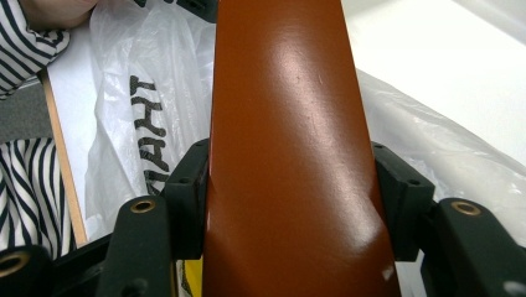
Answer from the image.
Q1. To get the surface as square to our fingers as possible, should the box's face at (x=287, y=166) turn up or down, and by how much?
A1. Turn it 41 degrees down.

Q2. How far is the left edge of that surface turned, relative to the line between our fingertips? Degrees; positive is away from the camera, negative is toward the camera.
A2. -1

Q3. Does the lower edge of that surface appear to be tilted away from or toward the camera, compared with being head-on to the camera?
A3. Toward the camera.

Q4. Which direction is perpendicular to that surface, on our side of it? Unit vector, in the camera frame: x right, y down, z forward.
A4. [0.02, -0.40, -0.92]

